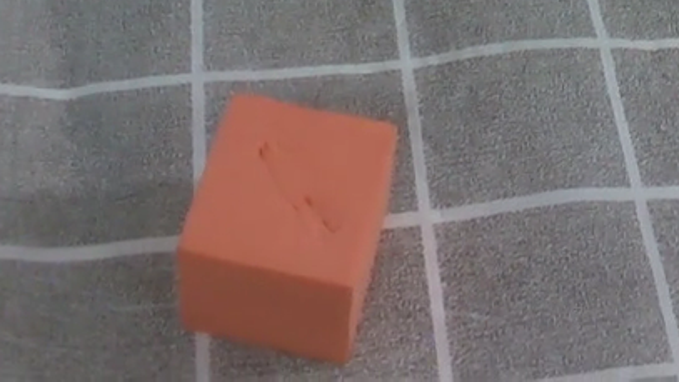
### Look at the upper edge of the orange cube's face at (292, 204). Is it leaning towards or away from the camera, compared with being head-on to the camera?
Away.

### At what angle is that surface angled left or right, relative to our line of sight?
Right by 2 deg.

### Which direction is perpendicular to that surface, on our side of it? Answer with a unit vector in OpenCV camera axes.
x=0.06, y=-0.50, z=-0.86

